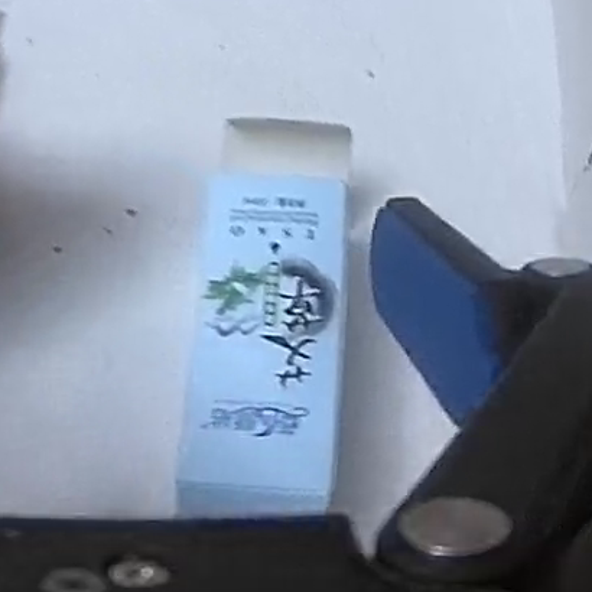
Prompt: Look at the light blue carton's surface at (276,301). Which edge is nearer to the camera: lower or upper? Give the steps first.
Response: Normal (right, down, forward): [0.02, -0.39, -0.92]
Result: lower

